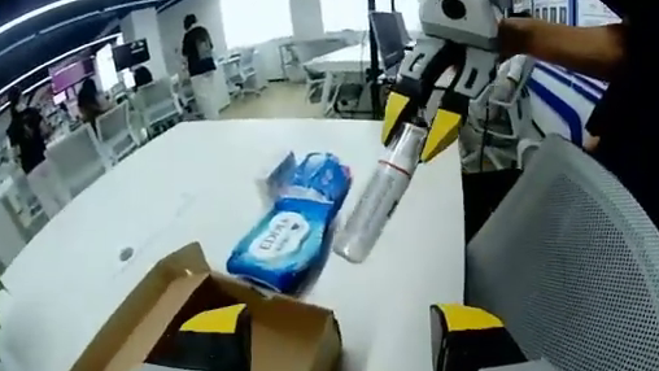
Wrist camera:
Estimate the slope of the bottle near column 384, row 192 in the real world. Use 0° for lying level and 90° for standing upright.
39°

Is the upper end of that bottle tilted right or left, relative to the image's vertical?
right

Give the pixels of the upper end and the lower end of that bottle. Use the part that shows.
column 419, row 125 and column 346, row 258

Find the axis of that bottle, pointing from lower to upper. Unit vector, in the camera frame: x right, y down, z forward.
(0.50, -0.86, 0.06)

